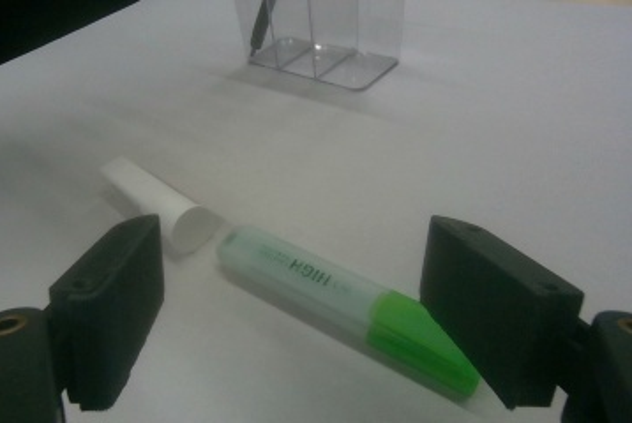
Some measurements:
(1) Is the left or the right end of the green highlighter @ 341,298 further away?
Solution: left
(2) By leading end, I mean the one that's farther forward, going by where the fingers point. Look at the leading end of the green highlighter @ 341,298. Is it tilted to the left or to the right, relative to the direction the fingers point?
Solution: left
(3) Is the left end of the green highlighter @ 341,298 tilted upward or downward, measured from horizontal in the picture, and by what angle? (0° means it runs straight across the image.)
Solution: up by 28°
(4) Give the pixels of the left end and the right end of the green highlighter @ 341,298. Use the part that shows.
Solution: 225,235 and 481,373
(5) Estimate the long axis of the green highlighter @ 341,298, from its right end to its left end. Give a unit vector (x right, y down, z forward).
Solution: x=-0.84, y=-0.36, z=0.41
